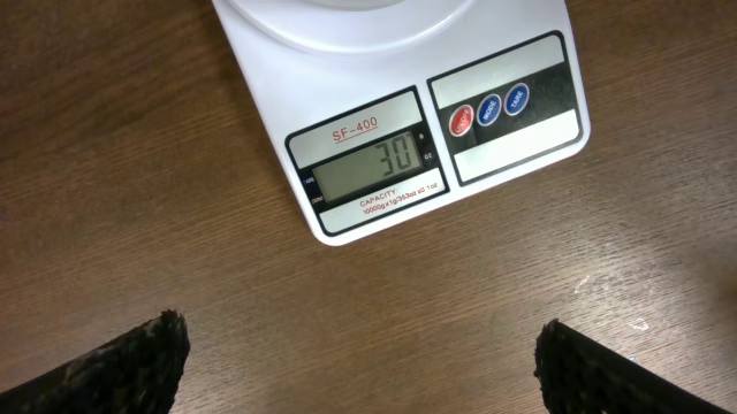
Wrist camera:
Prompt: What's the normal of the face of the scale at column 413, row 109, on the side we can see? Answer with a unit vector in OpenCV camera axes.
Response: x=0.07, y=0.24, z=-0.97

